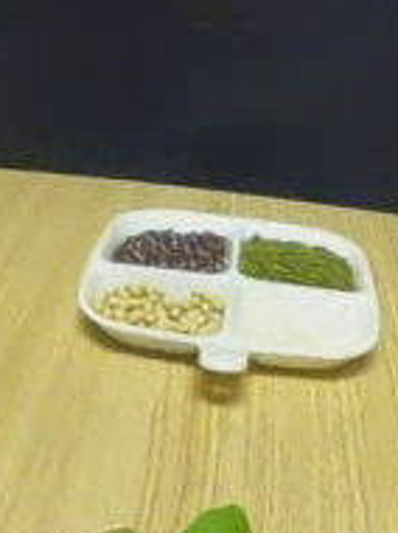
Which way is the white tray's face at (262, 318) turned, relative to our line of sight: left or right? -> right
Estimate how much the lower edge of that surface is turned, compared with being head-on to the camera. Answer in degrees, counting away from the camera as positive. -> -59
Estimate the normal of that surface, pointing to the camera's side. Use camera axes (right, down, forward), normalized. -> (0.09, -0.89, -0.46)
